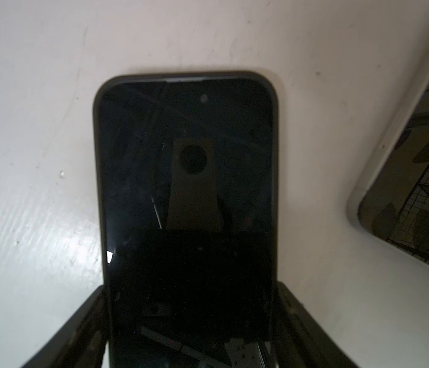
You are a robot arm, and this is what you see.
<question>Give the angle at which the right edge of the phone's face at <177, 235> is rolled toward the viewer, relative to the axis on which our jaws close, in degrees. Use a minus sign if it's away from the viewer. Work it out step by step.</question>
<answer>Normal (right, down, forward): x=0.10, y=0.07, z=-0.99
Line between the fingertips: x=0.99, y=0.00, z=0.13
Result: 2</answer>
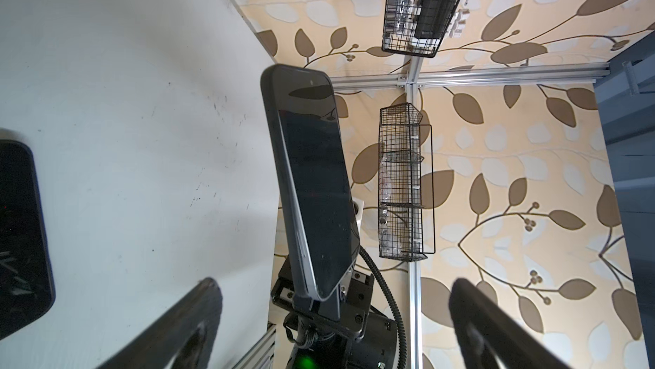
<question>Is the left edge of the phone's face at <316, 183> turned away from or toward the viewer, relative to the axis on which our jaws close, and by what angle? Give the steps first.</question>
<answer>Normal (right, down, forward): x=0.79, y=-0.05, z=-0.61
Line between the fingertips: x=1.00, y=0.00, z=-0.03
Result: toward by 54°</answer>
